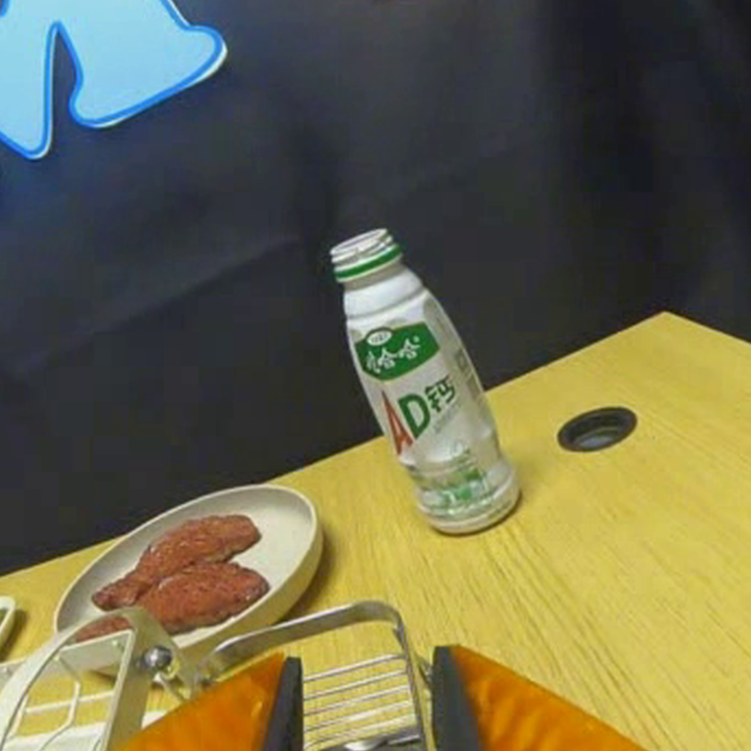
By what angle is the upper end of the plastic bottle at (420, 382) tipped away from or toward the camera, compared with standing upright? away by 4°
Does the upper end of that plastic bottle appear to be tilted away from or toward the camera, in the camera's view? toward
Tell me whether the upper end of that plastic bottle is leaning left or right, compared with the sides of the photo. left
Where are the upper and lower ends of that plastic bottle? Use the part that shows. (359, 235) and (479, 531)
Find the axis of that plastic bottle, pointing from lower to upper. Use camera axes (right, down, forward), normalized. (-0.34, -0.91, -0.23)
